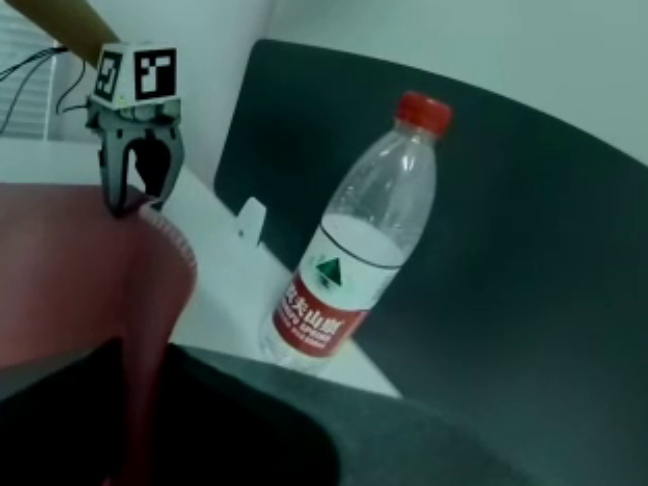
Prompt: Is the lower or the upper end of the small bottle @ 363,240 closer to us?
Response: Upper.

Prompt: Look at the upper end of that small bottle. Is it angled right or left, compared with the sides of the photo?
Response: Right.

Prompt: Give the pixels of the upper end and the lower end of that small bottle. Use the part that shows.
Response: 430,97 and 279,366

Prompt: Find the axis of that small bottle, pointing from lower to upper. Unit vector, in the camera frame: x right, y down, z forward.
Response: (0.46, -0.84, -0.28)

